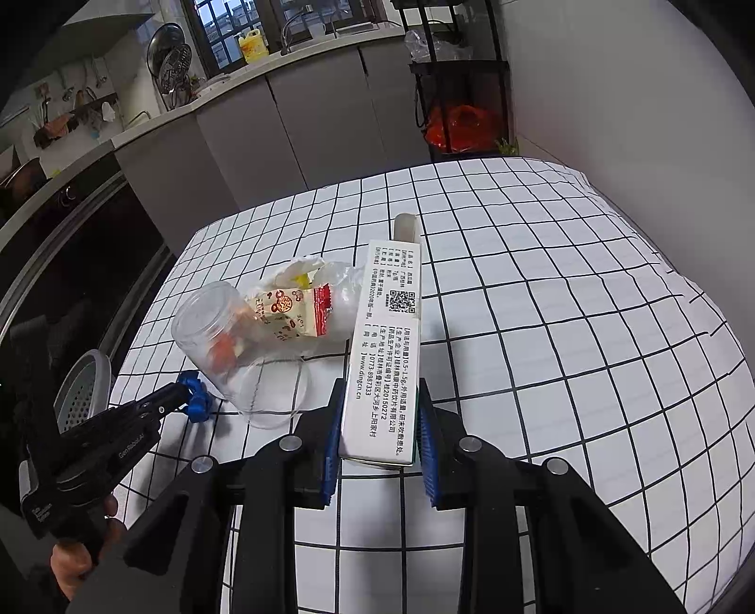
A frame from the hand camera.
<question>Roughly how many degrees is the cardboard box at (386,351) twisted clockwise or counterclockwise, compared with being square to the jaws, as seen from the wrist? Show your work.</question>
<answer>Ends: upper (395,237); lower (375,464)
Axis, lower to upper (right, down, forward): [0.10, -0.85, 0.52]
Fingers: [0.00, -0.20, 0.98]
Result: CW by 7°</answer>
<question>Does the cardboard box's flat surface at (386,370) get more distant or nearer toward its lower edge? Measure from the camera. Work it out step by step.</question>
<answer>Normal (right, down, forward): [0.03, -0.53, -0.85]
Result: nearer</answer>
